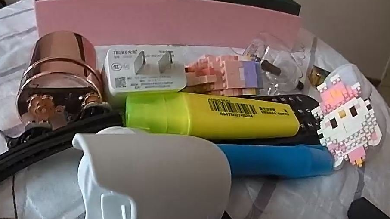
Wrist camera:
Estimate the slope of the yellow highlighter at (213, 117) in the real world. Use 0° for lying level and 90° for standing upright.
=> 4 degrees
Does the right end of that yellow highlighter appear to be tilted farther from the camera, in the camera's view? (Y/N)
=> Y
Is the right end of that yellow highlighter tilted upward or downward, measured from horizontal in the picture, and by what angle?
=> Down by 4 degrees
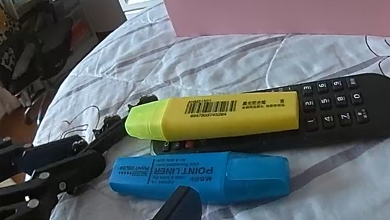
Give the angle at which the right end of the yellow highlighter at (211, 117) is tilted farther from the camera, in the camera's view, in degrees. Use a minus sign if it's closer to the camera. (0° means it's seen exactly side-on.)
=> -20
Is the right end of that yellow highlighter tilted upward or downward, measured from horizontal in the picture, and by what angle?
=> Up by 4 degrees
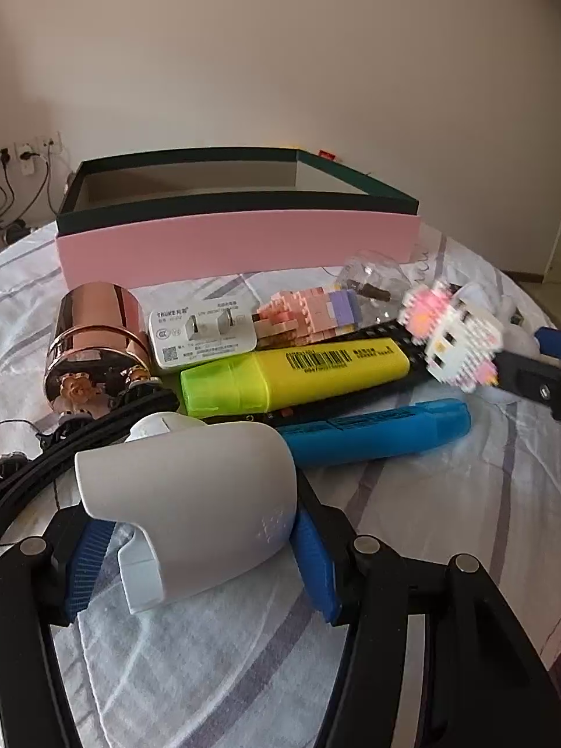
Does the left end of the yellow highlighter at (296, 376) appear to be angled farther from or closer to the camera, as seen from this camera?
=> Closer
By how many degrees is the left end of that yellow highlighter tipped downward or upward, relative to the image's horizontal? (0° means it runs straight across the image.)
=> Down by 10 degrees
